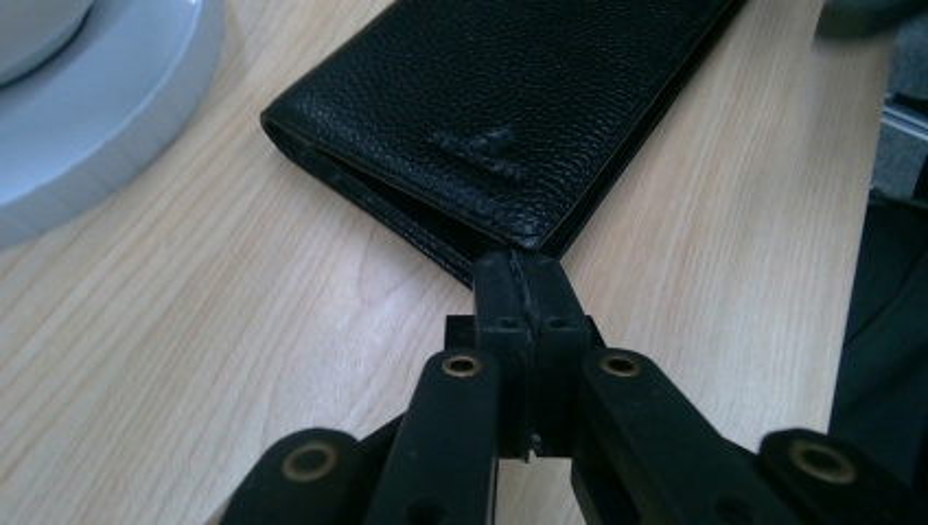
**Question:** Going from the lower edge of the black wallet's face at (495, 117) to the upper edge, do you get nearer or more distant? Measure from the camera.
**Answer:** More distant.

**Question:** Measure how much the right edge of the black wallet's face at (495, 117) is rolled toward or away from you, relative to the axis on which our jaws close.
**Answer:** Away by 3 degrees.

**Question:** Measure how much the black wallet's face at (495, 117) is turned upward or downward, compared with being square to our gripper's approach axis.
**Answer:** Up by 42 degrees.

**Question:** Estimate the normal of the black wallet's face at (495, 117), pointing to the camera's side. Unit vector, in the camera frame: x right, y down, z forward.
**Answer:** (0.05, -0.42, -0.91)

